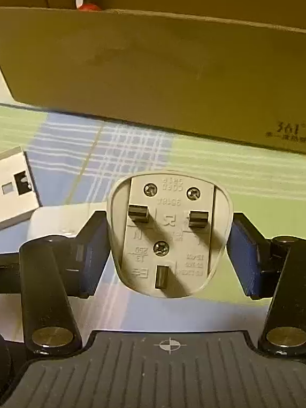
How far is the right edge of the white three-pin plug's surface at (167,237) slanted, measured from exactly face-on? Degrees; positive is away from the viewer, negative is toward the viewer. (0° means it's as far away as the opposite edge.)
0
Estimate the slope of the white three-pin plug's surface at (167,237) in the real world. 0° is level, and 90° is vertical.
24°
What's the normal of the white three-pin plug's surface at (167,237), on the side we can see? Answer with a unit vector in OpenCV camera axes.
(-0.03, -0.15, -0.99)
